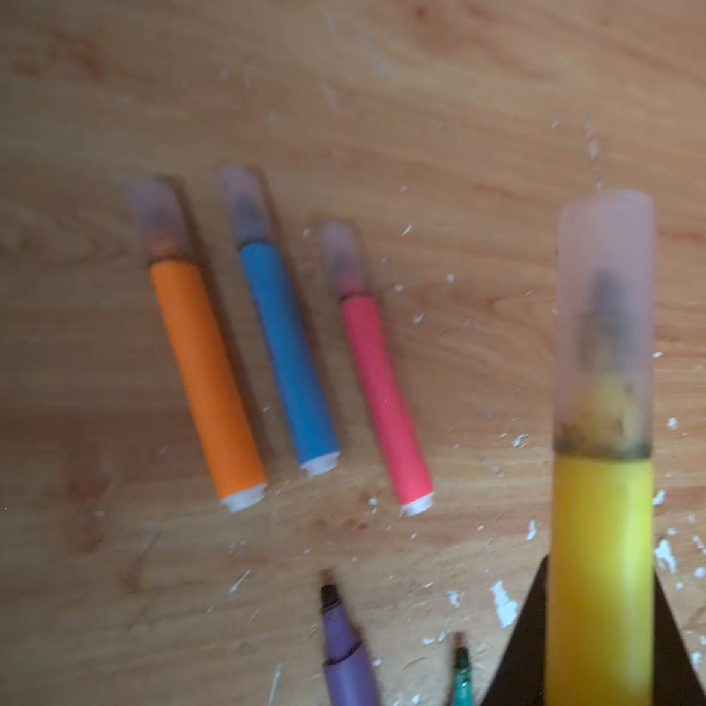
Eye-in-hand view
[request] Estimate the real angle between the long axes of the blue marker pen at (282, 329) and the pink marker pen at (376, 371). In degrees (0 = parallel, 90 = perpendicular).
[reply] 3°.
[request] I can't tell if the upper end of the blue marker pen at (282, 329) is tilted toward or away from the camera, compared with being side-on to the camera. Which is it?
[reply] Away.
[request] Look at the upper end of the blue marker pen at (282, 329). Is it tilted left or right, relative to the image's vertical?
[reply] Left.
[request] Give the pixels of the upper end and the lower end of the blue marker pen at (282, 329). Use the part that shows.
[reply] (232, 166) and (326, 472)
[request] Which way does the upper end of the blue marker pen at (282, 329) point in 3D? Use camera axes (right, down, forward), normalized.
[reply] [-0.28, -0.93, 0.24]
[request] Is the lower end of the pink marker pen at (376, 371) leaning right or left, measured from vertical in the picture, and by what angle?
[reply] 17° right.
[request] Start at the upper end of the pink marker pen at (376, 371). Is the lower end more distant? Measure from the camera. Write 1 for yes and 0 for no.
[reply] 0
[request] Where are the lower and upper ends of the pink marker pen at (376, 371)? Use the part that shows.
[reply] (420, 512) and (329, 221)
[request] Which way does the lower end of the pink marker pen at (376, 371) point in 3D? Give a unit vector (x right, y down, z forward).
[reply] [0.27, 0.92, -0.28]
